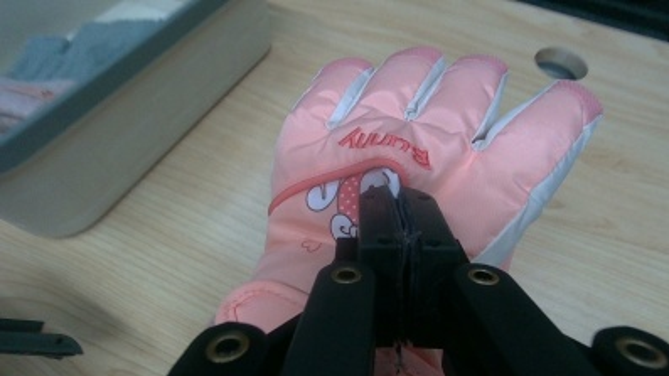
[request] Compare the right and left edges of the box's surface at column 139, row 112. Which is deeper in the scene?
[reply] Right.
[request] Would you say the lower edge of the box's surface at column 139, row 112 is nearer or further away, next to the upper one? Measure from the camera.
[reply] Further away.
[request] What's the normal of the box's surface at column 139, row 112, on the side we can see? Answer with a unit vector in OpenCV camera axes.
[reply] x=0.87, y=0.46, z=-0.18
